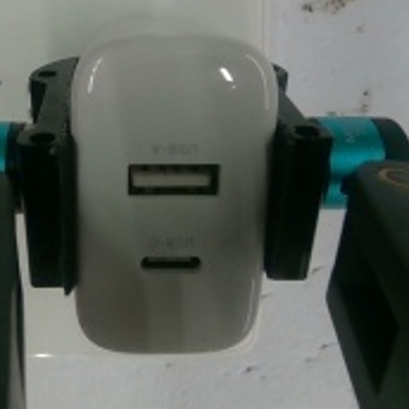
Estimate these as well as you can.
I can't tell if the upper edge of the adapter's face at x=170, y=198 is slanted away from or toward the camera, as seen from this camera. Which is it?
Toward
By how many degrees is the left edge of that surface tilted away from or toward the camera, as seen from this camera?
6° toward
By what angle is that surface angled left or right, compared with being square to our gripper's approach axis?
1° left
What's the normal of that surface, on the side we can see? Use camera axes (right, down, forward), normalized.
x=0.16, y=0.40, z=-0.90
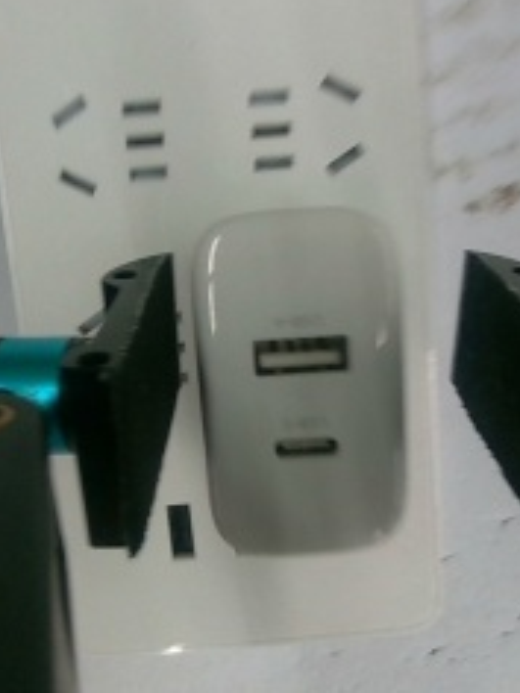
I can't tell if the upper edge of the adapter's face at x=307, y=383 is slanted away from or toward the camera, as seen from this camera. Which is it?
Toward
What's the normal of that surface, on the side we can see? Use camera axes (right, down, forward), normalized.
x=-0.01, y=0.11, z=-0.99
